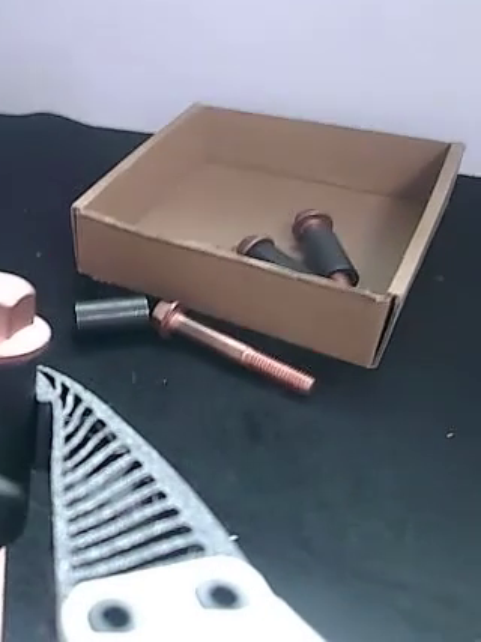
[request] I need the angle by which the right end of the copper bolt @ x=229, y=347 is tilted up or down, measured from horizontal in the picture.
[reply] 26 degrees down
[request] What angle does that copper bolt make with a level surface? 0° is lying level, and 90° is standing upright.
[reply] 6 degrees
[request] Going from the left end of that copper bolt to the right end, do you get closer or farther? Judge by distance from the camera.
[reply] Closer
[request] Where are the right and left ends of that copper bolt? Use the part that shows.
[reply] x=311, y=388 and x=153, y=310
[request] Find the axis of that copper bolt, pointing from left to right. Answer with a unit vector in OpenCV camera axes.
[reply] [0.87, 0.42, -0.24]
